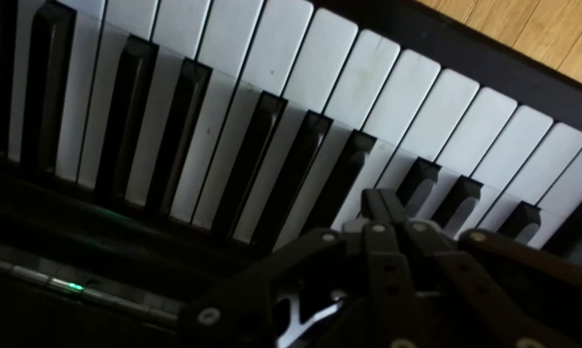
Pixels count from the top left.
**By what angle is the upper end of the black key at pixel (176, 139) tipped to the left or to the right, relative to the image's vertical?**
16° right

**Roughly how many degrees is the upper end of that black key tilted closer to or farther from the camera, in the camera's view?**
30° closer

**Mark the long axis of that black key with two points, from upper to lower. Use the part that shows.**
(198, 62) and (155, 216)

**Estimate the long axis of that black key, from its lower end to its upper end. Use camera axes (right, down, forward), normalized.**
[0.38, -0.80, -0.46]

